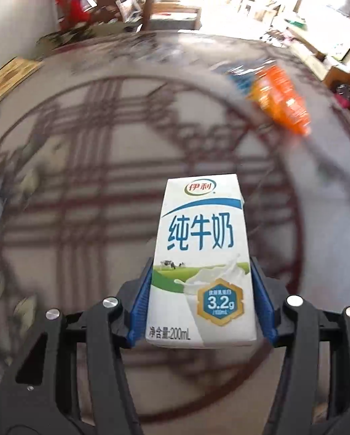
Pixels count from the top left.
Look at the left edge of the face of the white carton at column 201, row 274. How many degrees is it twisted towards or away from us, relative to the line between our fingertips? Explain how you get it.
Normal (right, down, forward): (-0.17, -0.61, -0.77)
Line between the fingertips: (0.99, 0.01, -0.12)
Result: 4 degrees away

